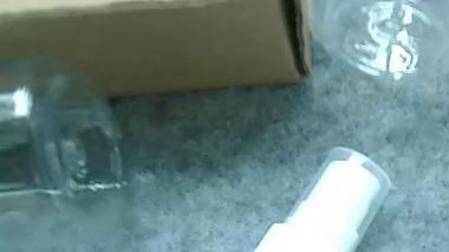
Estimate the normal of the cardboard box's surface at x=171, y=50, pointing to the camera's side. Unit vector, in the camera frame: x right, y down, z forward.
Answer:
(0.06, 0.94, -0.35)
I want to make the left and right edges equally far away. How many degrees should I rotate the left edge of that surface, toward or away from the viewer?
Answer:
Turn it away from the viewer by 3 degrees.
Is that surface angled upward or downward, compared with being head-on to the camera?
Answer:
Downward.
